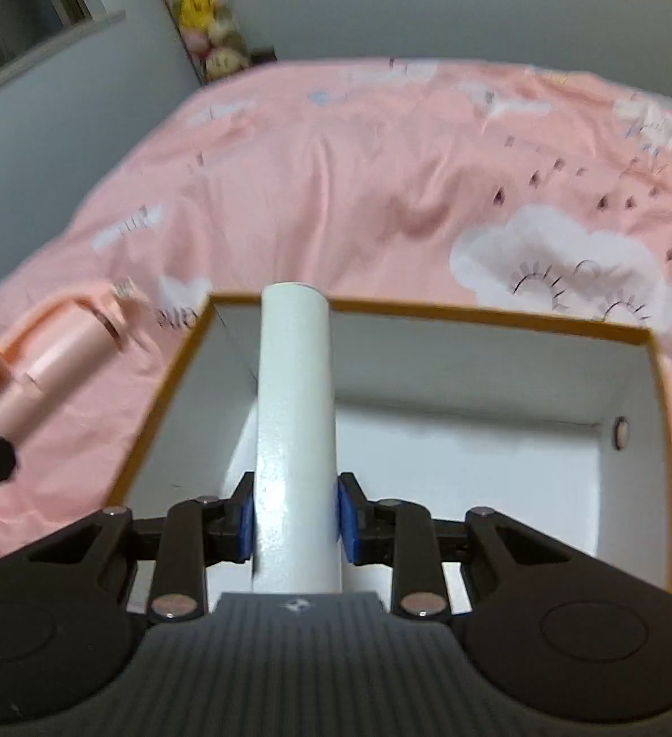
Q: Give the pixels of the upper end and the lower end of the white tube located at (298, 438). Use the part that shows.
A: (296, 283) and (300, 593)
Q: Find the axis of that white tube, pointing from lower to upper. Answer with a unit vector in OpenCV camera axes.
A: [-0.05, -0.86, 0.51]
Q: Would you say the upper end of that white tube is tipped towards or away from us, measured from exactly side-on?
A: away
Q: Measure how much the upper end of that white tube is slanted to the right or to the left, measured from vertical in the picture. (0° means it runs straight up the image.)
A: left by 1 degree
